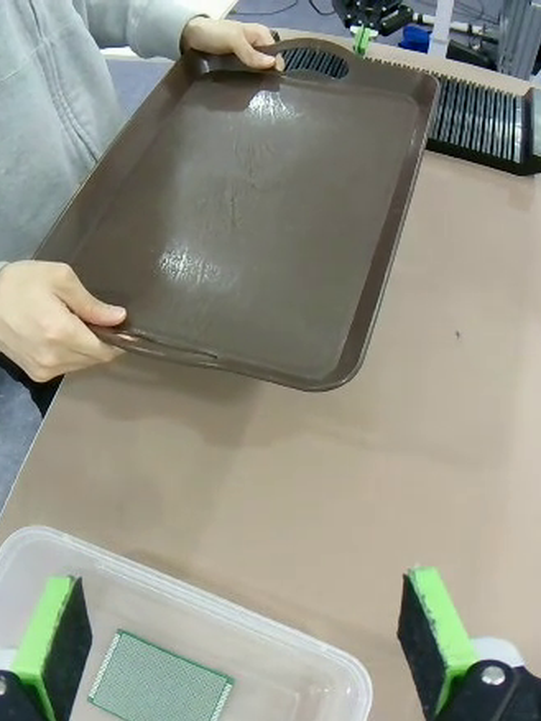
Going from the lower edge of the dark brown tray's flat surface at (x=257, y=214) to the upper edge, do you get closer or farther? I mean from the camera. farther
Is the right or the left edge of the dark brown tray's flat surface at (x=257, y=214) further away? left
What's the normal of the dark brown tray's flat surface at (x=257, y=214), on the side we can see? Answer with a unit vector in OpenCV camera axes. x=-0.13, y=-0.47, z=-0.87
